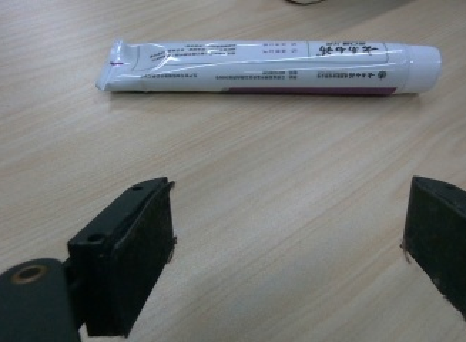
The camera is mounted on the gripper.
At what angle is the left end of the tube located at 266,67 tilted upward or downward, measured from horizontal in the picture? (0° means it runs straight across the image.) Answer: 0°.
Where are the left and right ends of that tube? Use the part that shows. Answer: 93,67 and 441,69
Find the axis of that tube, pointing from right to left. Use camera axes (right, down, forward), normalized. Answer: x=-0.99, y=-0.02, z=0.13
